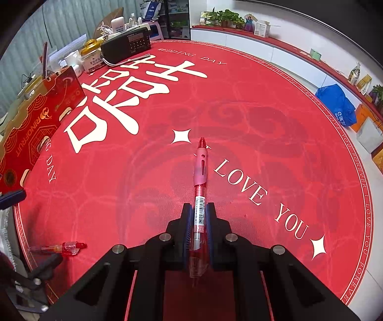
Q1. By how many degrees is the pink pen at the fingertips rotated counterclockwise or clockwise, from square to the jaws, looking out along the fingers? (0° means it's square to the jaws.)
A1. 2 deg CW.

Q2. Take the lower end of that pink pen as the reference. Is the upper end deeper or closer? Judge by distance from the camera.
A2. Deeper.

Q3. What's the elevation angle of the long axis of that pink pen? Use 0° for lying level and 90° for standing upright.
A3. 1 deg.

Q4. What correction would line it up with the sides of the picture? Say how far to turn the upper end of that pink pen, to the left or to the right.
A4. Turn it 1 deg left.

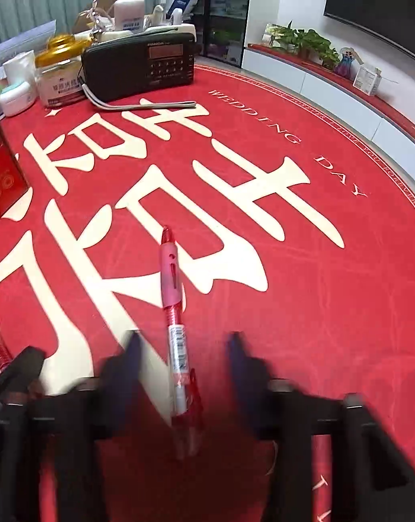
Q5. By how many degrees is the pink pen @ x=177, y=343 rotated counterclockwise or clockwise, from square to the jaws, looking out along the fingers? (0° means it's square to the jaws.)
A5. 9 deg CCW.

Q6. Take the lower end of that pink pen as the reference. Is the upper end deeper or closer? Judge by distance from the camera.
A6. Deeper.

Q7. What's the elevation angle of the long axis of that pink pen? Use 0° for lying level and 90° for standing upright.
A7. 2 deg.

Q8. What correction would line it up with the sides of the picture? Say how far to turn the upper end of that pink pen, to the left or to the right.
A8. Turn it 7 deg right.

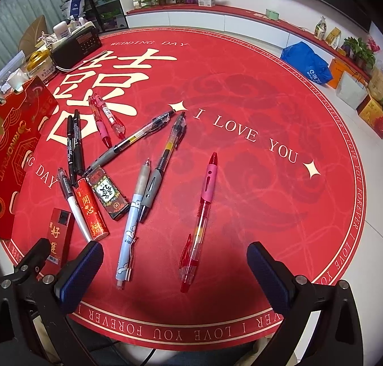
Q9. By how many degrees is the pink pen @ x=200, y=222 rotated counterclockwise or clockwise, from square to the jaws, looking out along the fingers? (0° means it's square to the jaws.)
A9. 17 deg CW.

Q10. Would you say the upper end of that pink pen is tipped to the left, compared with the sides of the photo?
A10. Nope.

